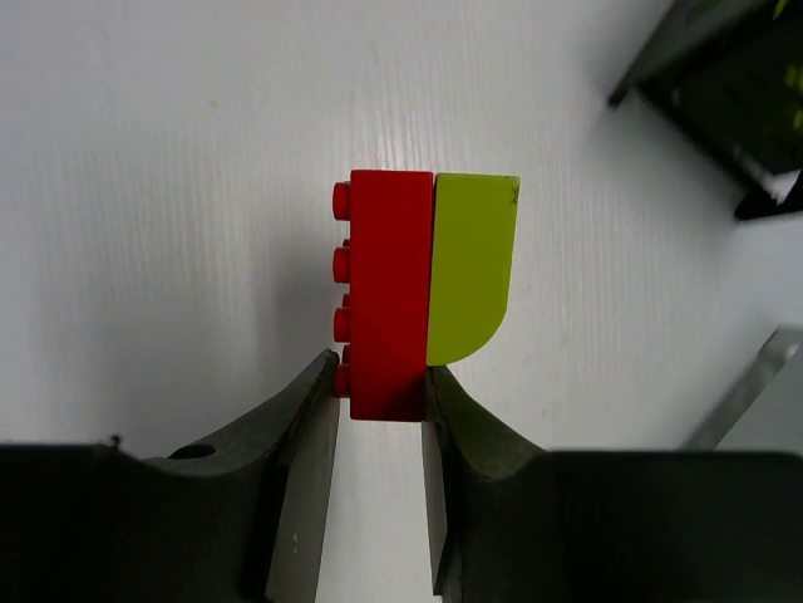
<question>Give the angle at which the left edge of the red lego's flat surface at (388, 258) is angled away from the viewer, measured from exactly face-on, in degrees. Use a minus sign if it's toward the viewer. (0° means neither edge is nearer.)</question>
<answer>1</answer>
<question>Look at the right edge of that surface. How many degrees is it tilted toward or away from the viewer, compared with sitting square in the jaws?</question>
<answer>0 degrees</answer>
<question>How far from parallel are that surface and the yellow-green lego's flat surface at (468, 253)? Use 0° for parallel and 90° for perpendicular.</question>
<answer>1 degree</answer>
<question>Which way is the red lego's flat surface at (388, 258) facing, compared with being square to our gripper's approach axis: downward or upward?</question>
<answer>up</answer>
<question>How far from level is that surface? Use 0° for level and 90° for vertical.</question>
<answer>15 degrees</answer>
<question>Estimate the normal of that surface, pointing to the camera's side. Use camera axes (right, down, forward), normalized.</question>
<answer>[0.00, 0.16, -0.99]</answer>
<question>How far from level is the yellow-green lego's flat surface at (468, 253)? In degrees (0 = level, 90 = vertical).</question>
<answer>16 degrees</answer>
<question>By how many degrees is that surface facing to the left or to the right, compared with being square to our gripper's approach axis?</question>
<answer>left by 1 degree</answer>
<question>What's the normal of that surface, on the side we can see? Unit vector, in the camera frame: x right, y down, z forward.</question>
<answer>[-0.01, 0.17, -0.99]</answer>
